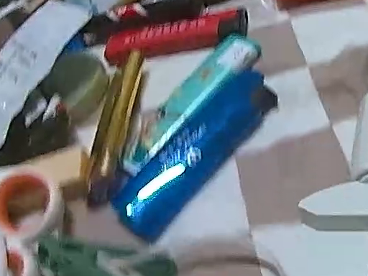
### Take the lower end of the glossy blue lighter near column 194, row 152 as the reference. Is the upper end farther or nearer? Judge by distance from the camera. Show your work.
Ends: upper column 264, row 78; lower column 129, row 229
Axis, lower to upper (right, down, forward): [0.66, -0.69, 0.31]
Result: Farther

